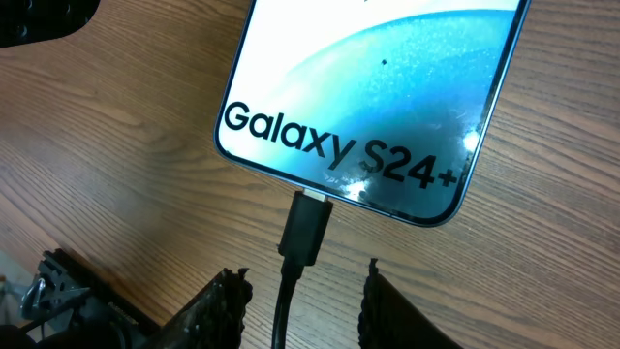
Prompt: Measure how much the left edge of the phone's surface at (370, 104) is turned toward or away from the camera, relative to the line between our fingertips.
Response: 16° away

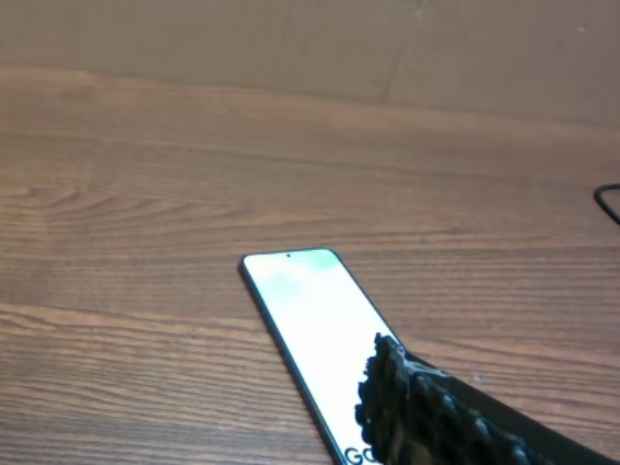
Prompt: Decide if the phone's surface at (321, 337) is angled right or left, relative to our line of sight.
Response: right

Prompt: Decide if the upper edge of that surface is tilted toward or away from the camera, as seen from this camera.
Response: away

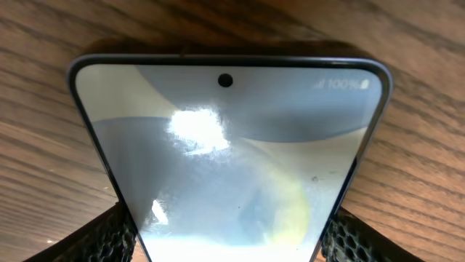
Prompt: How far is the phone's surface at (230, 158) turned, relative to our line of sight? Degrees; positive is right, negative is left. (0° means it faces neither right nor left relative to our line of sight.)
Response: -3

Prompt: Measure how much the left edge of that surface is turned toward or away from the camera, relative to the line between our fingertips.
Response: 1° away

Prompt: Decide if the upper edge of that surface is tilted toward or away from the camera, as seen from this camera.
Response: toward

